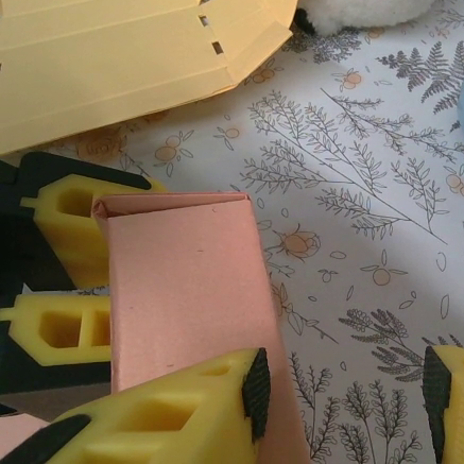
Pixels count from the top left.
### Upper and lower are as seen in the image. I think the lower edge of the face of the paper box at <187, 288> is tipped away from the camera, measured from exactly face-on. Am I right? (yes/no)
no

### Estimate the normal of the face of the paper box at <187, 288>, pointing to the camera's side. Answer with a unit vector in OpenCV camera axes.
(-0.07, -0.52, -0.85)

